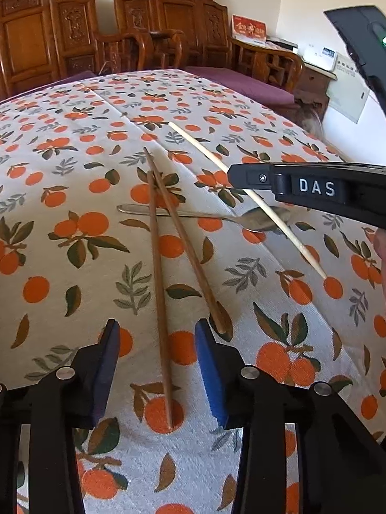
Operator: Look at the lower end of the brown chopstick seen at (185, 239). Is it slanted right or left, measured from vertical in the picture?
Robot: Right
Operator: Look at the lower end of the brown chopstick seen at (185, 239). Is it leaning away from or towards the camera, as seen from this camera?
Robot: Towards the camera
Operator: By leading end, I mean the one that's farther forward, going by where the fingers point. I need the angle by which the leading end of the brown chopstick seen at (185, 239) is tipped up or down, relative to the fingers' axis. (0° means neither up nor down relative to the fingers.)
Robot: Up by 42°
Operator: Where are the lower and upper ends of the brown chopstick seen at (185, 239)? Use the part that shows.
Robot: (223, 334) and (143, 147)
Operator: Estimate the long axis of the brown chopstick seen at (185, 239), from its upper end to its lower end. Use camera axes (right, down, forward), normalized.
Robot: [0.33, 0.80, -0.50]
